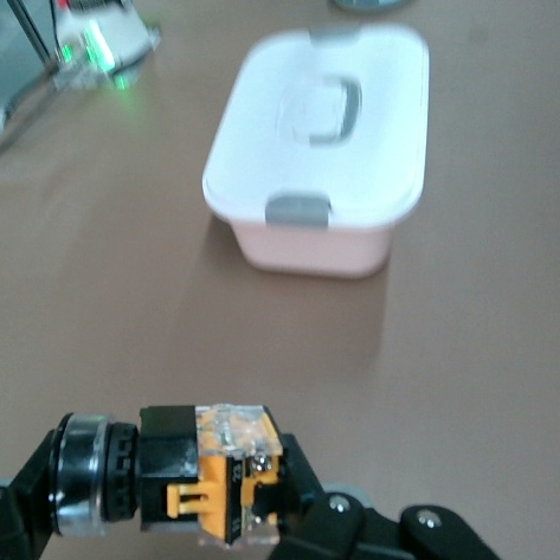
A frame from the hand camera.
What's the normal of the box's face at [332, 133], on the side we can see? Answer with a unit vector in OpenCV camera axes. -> (-0.10, -0.52, -0.85)
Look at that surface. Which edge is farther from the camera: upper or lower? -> Upper
